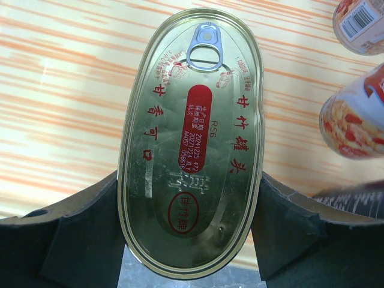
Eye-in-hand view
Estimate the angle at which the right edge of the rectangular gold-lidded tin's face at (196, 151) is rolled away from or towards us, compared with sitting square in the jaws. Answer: 0 degrees.
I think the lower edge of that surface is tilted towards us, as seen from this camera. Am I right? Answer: Yes.
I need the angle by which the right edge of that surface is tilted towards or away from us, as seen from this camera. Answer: Away from us by 2 degrees.
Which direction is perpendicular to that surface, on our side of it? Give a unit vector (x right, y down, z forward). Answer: x=0.01, y=-0.22, z=-0.98
